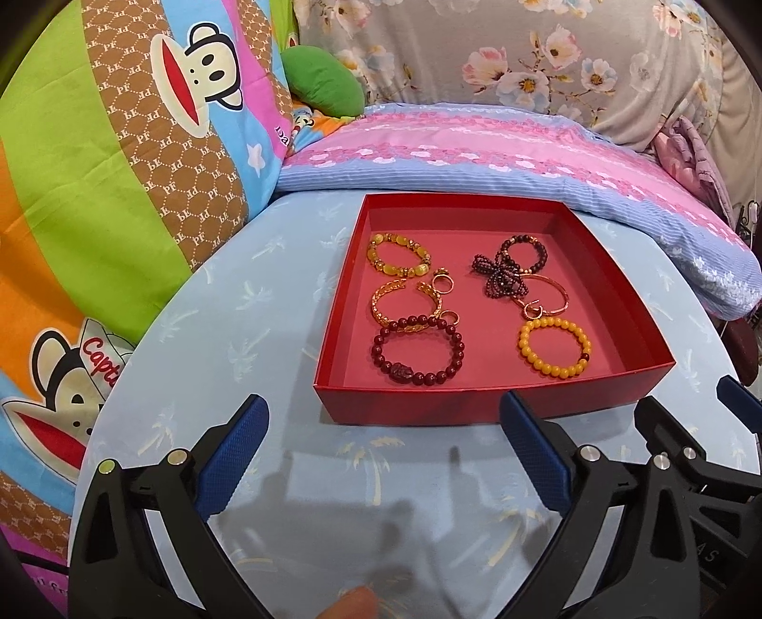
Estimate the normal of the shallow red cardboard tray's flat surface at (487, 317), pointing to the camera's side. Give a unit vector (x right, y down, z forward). x=-0.08, y=-0.70, z=-0.71
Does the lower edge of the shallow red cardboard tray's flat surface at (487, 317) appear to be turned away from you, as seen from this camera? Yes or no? no
